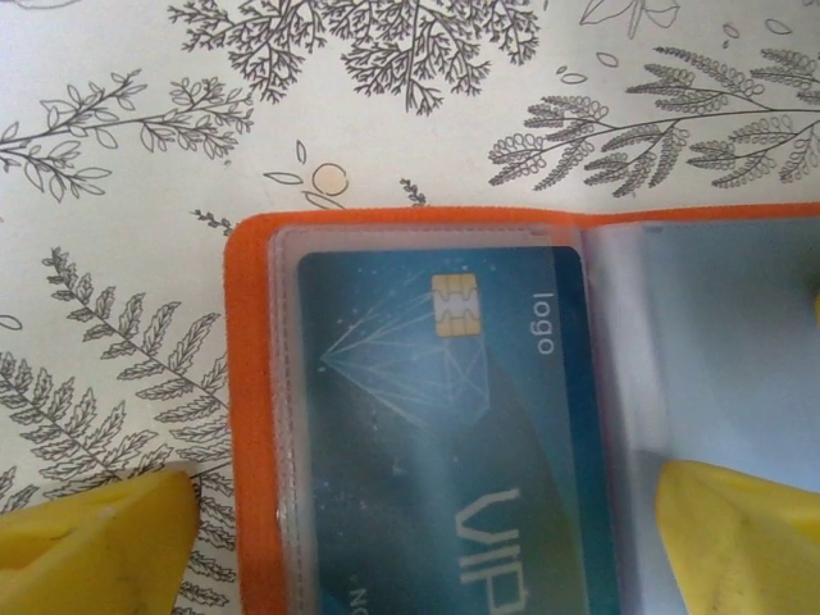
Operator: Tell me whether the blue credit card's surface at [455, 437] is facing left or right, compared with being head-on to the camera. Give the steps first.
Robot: Normal (right, down, forward): [0.21, -0.11, -0.97]
Result: right
